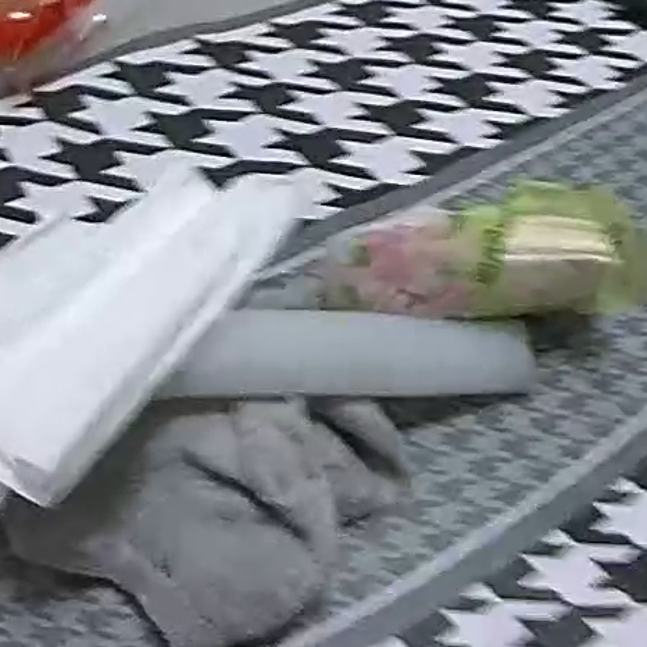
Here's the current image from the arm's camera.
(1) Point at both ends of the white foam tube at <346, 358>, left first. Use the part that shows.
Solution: <157, 346> and <535, 357>
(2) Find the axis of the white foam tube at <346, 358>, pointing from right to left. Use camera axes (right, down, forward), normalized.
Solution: x=-0.91, y=-0.05, z=-0.41
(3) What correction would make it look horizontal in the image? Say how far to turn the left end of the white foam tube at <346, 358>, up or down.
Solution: Turn it 2° down.
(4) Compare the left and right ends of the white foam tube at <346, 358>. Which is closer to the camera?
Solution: Left.
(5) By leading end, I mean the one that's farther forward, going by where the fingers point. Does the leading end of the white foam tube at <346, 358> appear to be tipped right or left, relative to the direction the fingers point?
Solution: Right.
